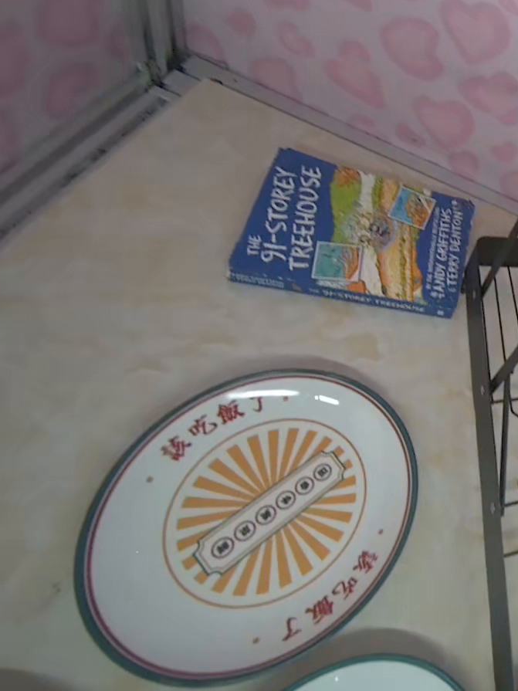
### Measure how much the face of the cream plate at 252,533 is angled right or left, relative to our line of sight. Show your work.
Normal (right, down, forward): x=0.00, y=-0.40, z=-0.92
Result: 1° left

